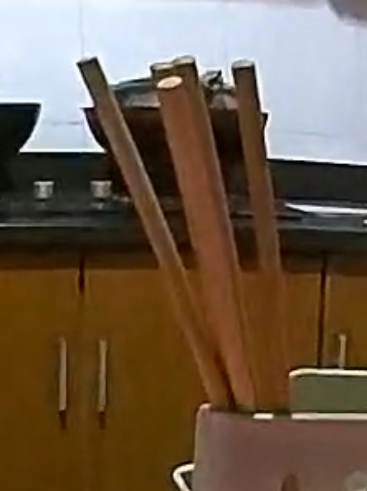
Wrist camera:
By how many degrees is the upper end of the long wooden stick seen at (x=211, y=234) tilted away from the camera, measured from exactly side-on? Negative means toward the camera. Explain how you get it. Ends: upper (x=173, y=61); lower (x=242, y=409)
Axis, lower to upper (right, down, forward): x=-0.18, y=-0.87, z=-0.46
Result: -28
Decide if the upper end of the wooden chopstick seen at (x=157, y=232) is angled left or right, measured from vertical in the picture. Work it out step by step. Ends: upper (x=86, y=58); lower (x=221, y=409)
Result: Left
